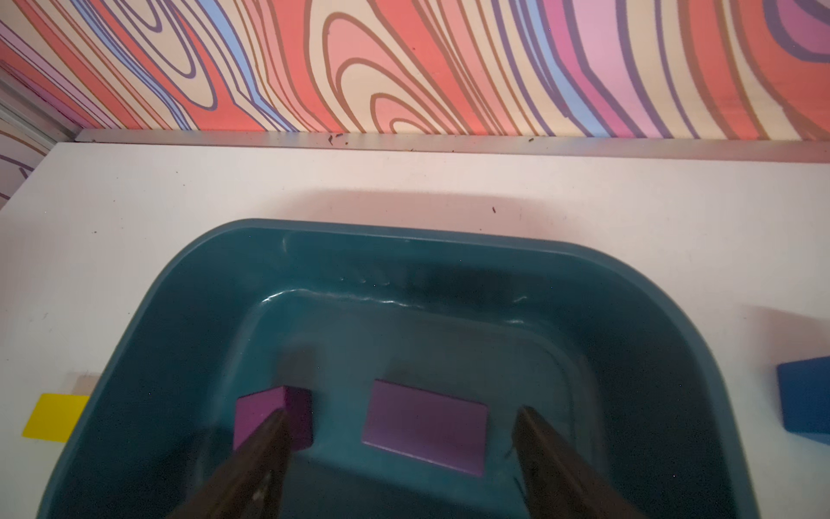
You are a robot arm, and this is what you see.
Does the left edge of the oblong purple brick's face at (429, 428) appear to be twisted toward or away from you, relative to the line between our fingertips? away
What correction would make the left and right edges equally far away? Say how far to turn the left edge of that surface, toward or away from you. turn it toward me by 5°
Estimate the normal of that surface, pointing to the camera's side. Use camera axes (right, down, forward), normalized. [-0.14, -0.44, -0.89]
